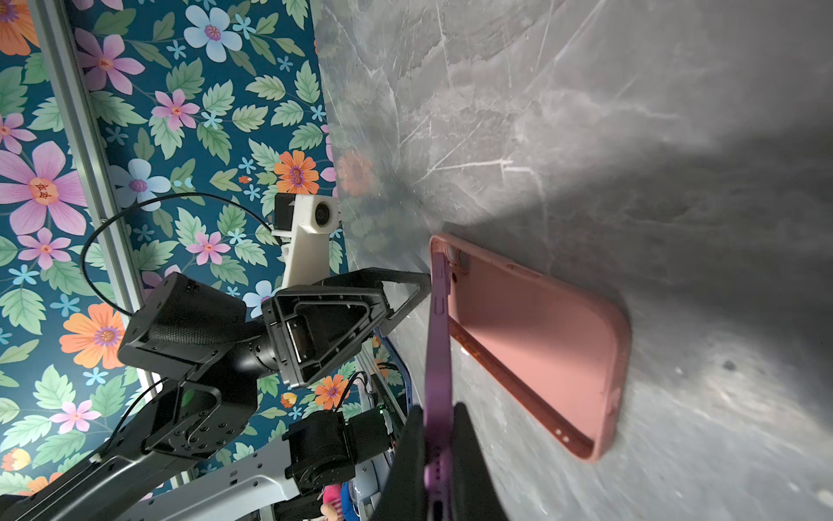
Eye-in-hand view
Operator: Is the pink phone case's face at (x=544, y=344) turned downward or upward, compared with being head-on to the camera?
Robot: Down
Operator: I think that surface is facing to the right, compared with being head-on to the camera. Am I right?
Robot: No
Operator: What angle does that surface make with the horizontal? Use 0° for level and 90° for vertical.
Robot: 0°
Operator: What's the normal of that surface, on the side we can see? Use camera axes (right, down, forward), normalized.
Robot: [-0.91, 0.18, -0.38]
